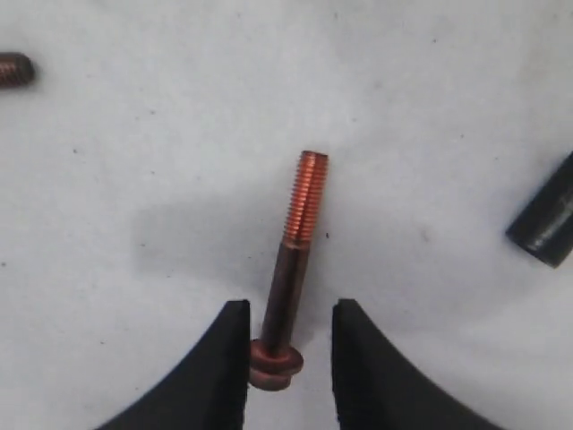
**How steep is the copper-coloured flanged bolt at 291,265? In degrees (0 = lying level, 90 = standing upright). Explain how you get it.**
Ends: upper 315,152; lower 265,390
Axis, lower to upper (right, down, forward): [0.20, -0.97, -0.14]
Up: [0.05, 0.27, -0.96]
Result: 6°

